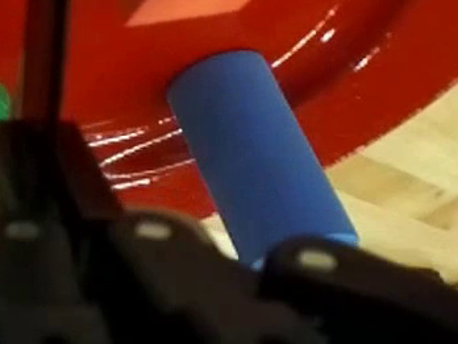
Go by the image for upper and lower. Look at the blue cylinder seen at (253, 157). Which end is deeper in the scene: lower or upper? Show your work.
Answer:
Ends: lower (300, 262); upper (209, 57)
Axis, upper to lower (right, down, forward): (0.33, 0.86, -0.40)
Result: The upper end.
